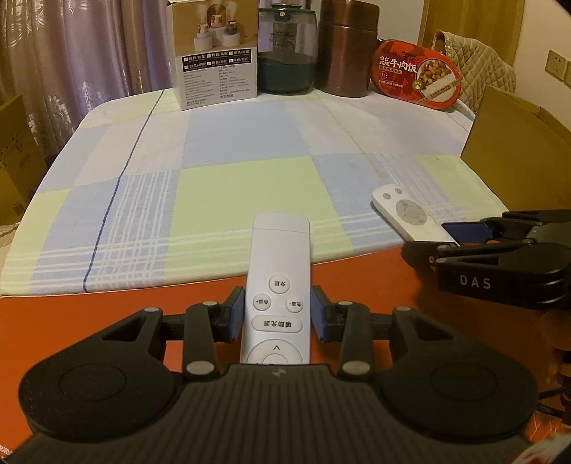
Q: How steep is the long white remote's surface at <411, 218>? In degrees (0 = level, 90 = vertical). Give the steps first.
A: Normal (right, down, forward): (-0.05, -0.60, -0.80)
Up: (0.06, -0.64, -0.76)
Result: 7°.
